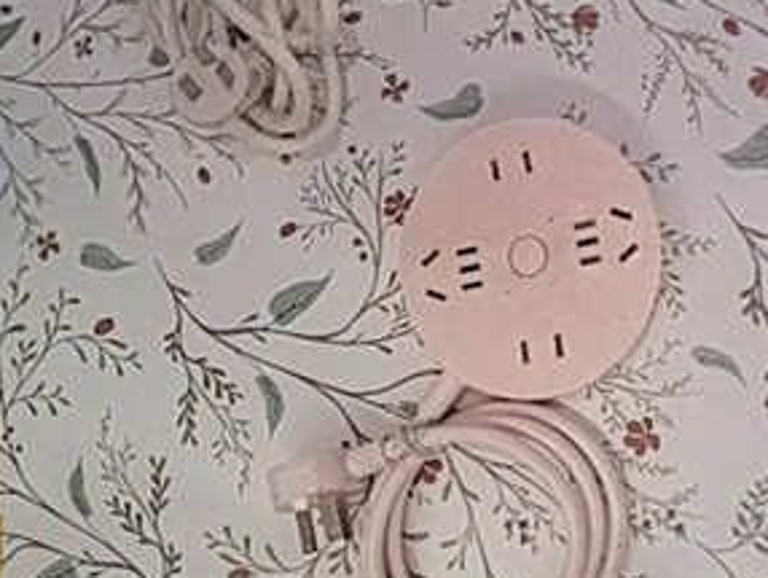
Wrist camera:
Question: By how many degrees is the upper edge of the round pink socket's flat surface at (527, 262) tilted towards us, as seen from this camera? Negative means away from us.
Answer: -8

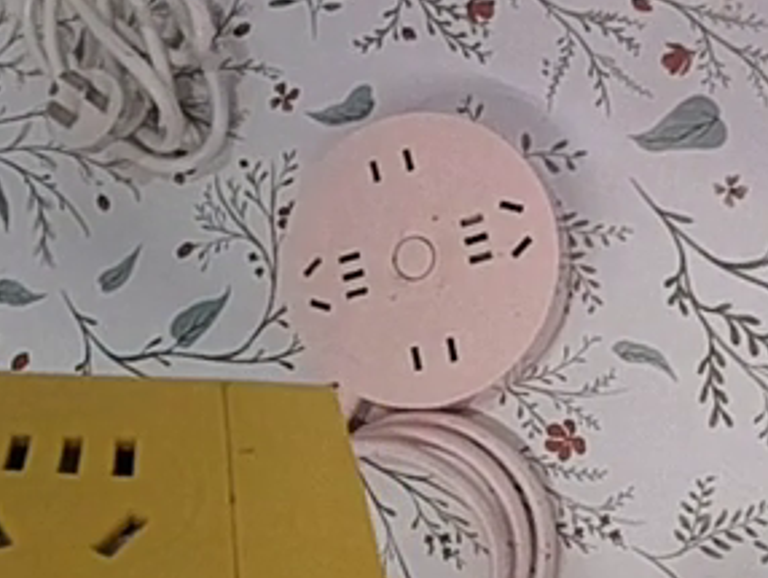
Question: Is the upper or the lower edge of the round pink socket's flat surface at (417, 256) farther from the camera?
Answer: Upper

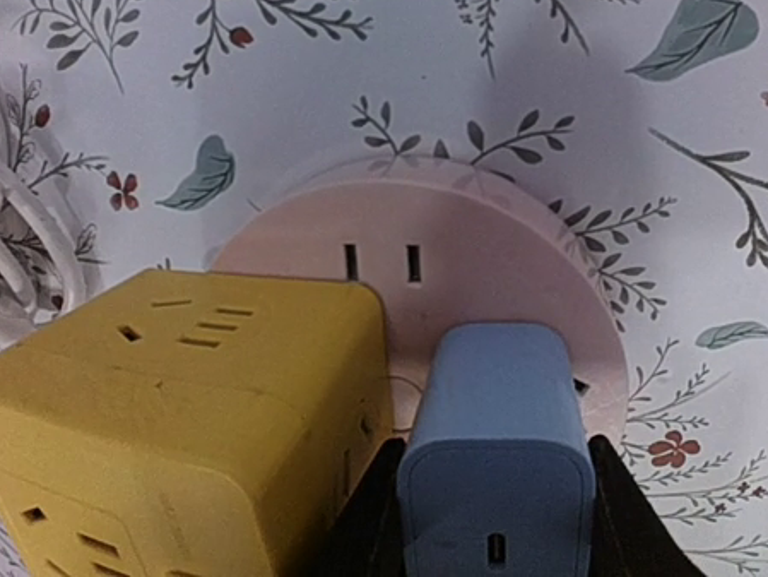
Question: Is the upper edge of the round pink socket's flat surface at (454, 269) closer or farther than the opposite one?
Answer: Closer

